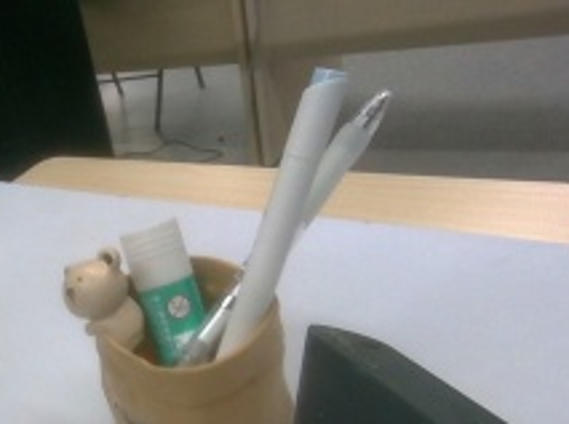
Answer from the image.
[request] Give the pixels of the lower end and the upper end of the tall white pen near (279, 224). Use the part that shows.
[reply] (230, 360) and (334, 71)
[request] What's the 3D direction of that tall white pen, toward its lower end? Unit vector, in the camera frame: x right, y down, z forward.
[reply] x=-0.30, y=0.94, z=0.16
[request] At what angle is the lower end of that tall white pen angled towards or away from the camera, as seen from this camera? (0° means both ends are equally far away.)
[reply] away by 11 deg
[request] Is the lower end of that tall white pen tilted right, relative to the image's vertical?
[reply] no
